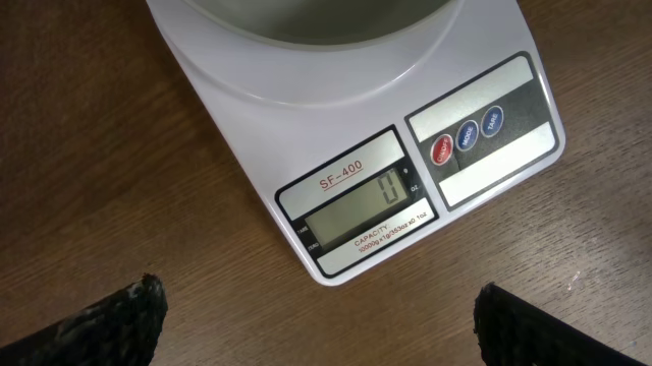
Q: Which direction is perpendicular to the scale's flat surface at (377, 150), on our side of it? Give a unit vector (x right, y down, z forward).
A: [0.10, 0.21, -0.97]
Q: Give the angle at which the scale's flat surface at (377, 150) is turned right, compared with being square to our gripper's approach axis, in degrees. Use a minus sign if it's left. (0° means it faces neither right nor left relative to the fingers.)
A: 6
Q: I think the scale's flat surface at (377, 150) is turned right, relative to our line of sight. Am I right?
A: Yes.
